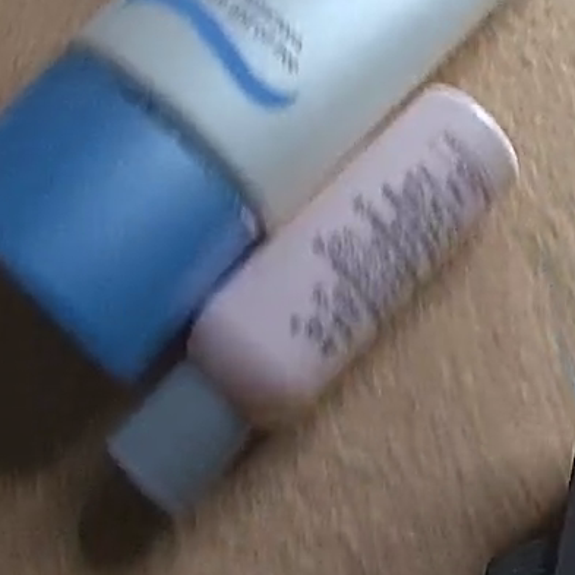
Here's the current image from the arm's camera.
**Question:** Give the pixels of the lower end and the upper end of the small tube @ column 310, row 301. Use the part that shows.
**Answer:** column 144, row 494 and column 487, row 114

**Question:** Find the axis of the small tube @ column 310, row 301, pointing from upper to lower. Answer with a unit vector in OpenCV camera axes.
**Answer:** x=-0.68, y=0.73, z=-0.07

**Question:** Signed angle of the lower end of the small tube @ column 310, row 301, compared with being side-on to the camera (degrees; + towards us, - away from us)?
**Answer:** 5

